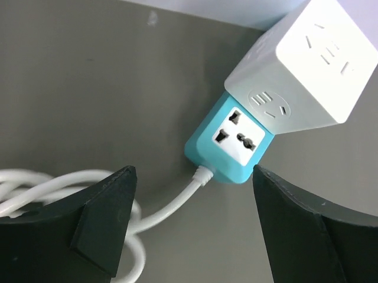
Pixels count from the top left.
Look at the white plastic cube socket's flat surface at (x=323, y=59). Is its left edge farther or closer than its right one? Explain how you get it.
Normal (right, down, forward): x=0.27, y=-0.08, z=-0.96
Result: Closer
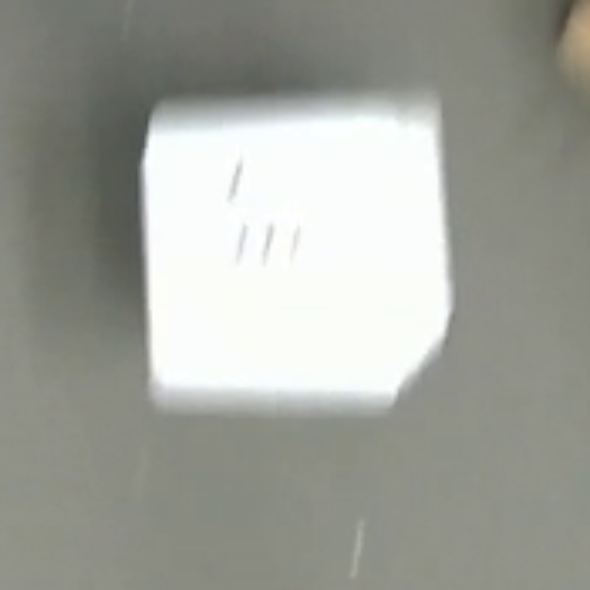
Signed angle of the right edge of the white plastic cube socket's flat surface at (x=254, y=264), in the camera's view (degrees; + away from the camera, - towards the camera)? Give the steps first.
Normal (right, down, forward): x=-0.16, y=0.12, z=-0.98
Result: -11
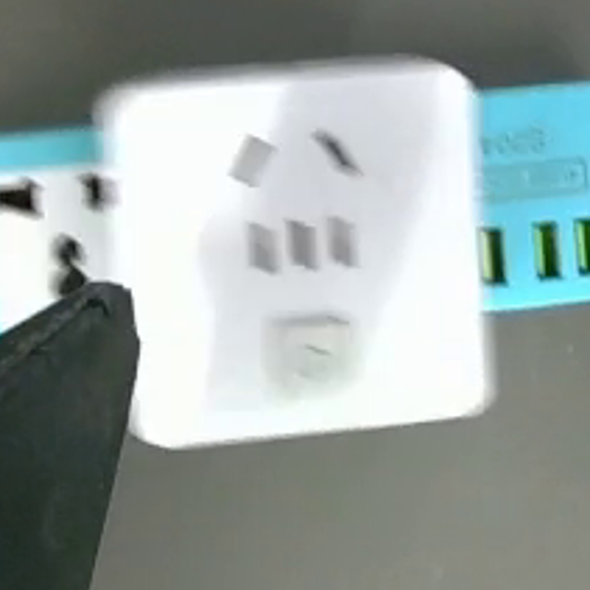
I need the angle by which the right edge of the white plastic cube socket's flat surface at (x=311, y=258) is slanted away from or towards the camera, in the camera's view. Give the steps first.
Normal (right, down, forward): x=0.02, y=0.20, z=-0.98
Result: 2° away from the camera
